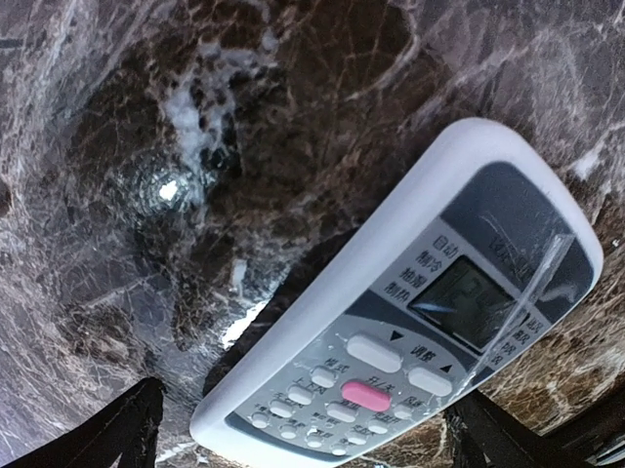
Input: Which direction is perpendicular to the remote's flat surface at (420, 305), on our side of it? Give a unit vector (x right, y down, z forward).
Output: x=-0.07, y=0.44, z=-0.89
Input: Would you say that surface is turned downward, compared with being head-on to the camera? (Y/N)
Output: Y
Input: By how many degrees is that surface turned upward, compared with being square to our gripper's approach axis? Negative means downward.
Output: -1
